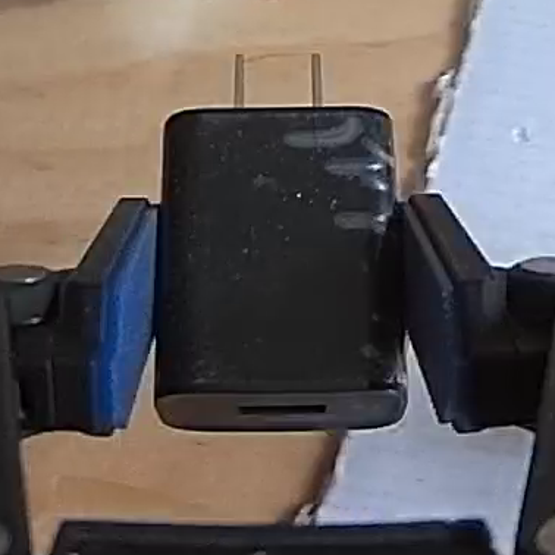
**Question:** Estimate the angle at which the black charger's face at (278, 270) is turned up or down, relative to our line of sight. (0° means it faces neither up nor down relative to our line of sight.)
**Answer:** up by 22 deg

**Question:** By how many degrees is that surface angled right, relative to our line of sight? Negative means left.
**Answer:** -3

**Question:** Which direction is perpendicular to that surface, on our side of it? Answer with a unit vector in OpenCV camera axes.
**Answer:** (-0.04, -0.37, -0.93)

